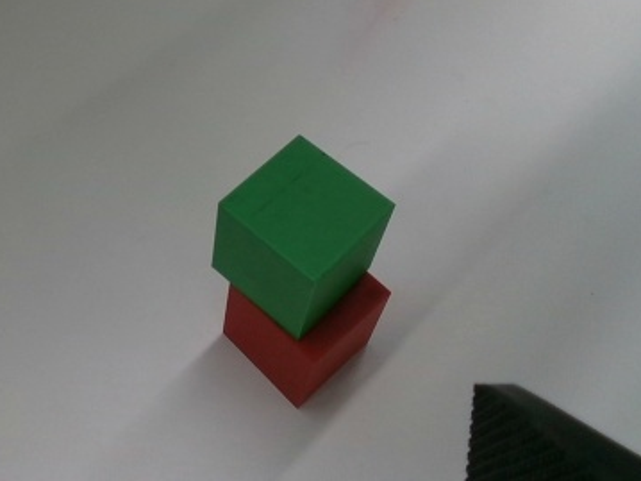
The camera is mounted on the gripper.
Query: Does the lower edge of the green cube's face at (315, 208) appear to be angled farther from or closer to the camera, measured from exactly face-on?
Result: closer to the camera
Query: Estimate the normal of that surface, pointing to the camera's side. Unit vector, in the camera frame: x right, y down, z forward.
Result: x=0.13, y=-0.39, z=-0.91
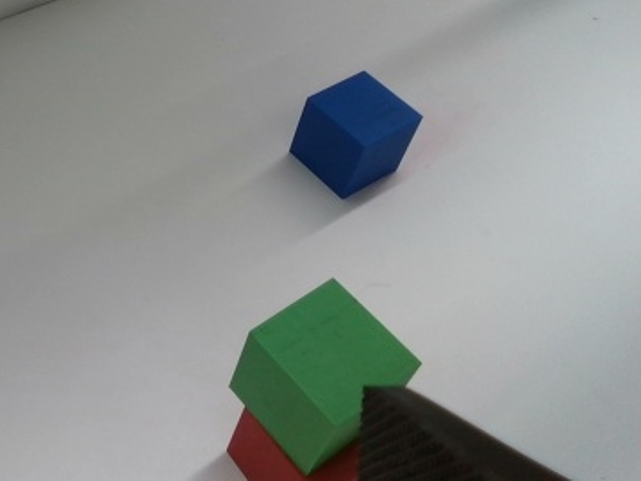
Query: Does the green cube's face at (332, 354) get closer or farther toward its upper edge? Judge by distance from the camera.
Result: farther
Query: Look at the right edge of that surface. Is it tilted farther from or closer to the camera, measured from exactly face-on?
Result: farther from the camera
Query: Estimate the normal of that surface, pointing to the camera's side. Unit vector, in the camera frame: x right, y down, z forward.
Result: x=0.22, y=-0.54, z=-0.81
